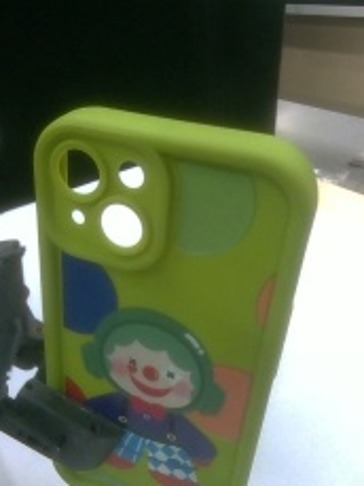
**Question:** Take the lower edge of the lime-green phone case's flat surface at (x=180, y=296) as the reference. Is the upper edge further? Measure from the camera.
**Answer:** No.

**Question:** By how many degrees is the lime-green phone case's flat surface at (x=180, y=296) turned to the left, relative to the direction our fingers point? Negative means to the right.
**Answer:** 20

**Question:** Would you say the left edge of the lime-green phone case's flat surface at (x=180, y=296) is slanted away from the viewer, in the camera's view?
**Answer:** Yes.

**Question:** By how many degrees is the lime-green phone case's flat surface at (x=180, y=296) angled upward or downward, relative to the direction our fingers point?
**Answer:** Downward by 9 degrees.

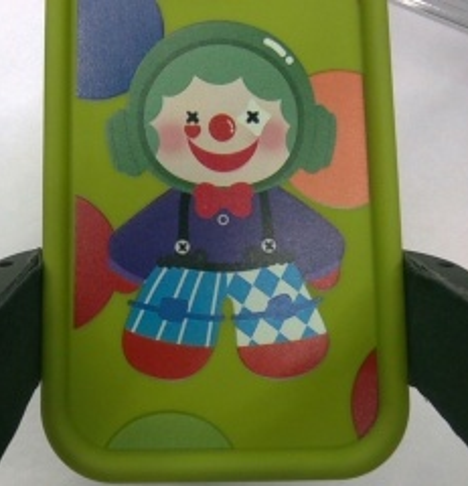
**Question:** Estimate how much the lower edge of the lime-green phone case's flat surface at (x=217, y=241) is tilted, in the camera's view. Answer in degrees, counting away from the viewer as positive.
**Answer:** -4

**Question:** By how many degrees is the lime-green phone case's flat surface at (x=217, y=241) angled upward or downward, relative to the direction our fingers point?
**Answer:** Upward by 22 degrees.

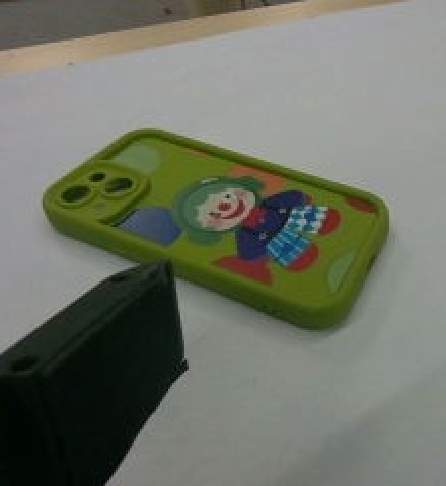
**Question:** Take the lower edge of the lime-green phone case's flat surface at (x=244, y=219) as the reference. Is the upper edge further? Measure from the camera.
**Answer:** Yes.

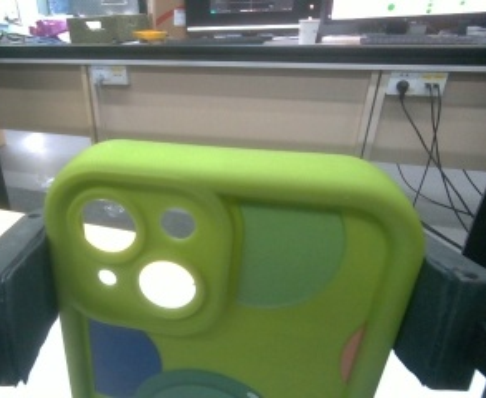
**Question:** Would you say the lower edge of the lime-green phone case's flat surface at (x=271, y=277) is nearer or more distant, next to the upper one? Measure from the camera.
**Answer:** More distant.

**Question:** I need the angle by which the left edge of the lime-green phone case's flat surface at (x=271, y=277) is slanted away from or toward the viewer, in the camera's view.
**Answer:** Toward the viewer by 5 degrees.

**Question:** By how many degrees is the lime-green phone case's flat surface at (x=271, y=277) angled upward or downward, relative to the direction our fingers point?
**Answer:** Downward by 1 degree.

